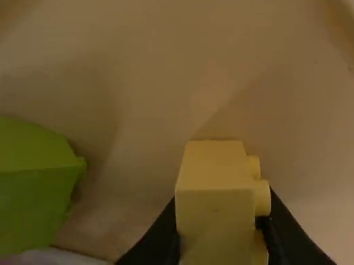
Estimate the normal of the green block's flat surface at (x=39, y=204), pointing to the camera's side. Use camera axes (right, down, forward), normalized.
(0.79, 0.44, -0.42)
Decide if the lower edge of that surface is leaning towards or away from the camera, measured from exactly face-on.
away from the camera
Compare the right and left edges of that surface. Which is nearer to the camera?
the left edge
